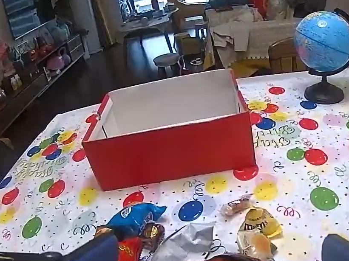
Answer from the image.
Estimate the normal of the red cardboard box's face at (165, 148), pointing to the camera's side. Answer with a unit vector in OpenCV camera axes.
(-0.01, 0.56, -0.83)
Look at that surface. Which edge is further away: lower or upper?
the lower edge
